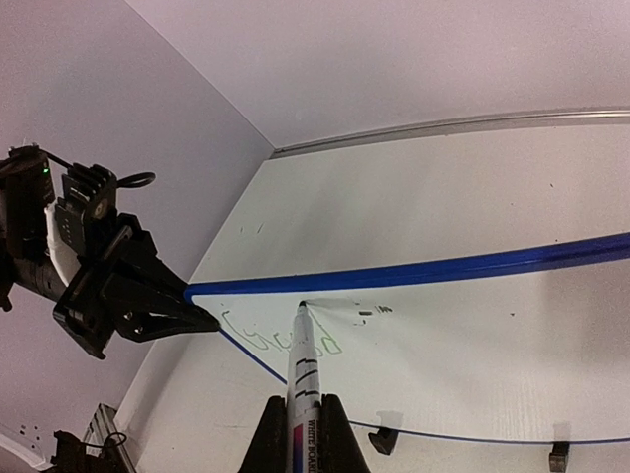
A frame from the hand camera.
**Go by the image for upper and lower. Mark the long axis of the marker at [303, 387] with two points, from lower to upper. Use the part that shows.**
[303, 472] and [302, 302]

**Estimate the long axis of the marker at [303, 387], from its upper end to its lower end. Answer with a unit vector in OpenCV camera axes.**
(0.04, 0.27, -0.96)

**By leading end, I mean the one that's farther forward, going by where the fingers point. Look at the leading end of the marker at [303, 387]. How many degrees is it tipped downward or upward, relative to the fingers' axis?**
11° downward.

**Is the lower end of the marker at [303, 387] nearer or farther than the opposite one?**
Nearer.

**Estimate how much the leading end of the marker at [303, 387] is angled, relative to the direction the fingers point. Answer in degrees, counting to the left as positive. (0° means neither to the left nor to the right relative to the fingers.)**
0

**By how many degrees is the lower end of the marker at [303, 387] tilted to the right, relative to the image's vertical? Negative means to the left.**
0

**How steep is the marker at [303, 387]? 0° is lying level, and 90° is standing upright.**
24°.

